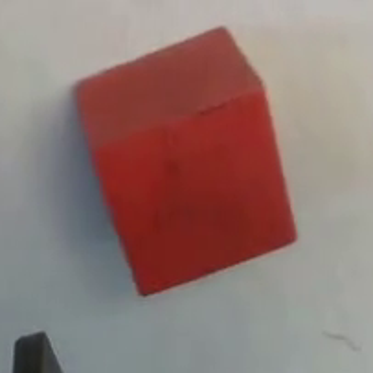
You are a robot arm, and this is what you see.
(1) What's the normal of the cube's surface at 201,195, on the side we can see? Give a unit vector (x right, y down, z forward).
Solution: [0.18, 0.39, -0.90]
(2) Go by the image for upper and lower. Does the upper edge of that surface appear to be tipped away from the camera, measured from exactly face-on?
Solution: No.
